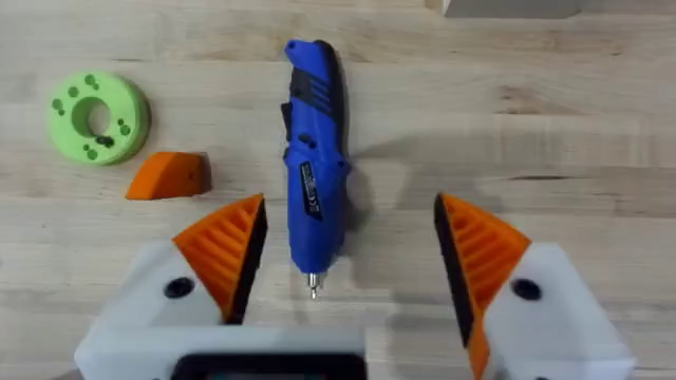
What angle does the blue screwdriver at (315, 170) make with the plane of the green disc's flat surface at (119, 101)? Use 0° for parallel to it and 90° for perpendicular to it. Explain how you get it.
Ends: lower (314, 298); upper (316, 40)
Axis, upper to lower (right, down, forward): (-0.01, 1.00, -0.02)
Other normal: (-0.05, 0.03, -1.00)
Result: 3°.
